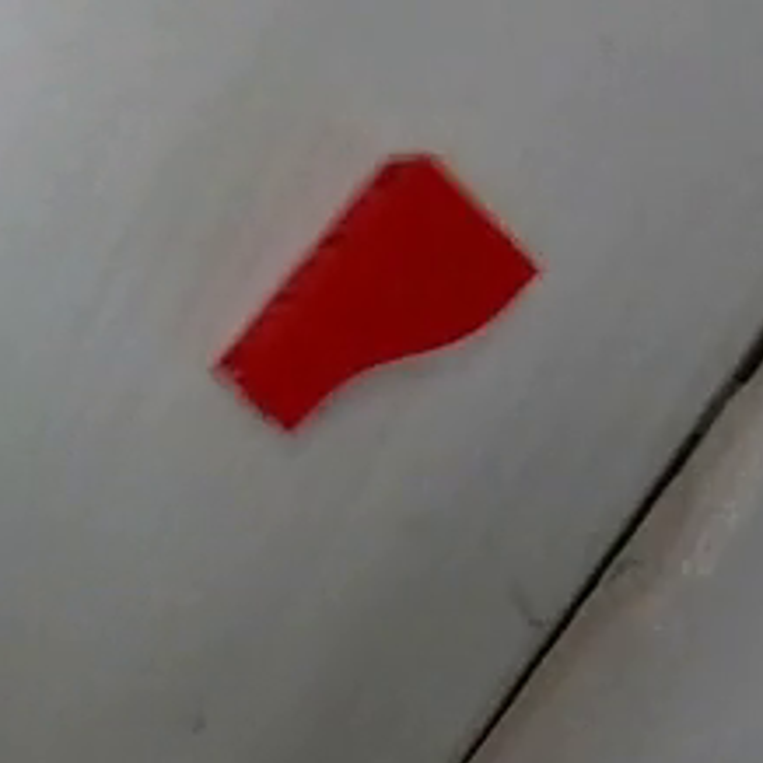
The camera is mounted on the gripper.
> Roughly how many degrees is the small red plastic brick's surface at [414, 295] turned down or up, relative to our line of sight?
down by 5°
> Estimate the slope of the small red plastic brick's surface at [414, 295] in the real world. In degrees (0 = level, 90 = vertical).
5°
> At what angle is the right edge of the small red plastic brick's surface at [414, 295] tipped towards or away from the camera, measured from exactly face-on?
away from the camera by 11°
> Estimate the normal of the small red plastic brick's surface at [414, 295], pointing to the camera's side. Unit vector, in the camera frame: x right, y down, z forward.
[0.17, 0.14, -0.98]
